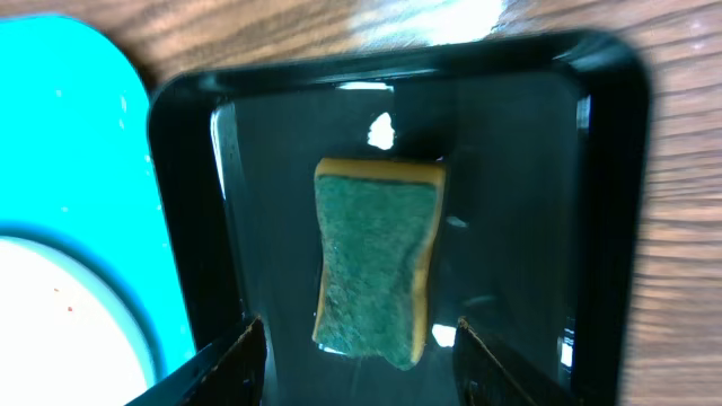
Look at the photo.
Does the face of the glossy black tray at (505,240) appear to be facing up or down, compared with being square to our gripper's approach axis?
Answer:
up
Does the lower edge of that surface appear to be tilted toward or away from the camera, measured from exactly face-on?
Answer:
away from the camera
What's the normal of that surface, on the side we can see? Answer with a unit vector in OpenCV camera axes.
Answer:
[-0.17, 0.26, -0.95]
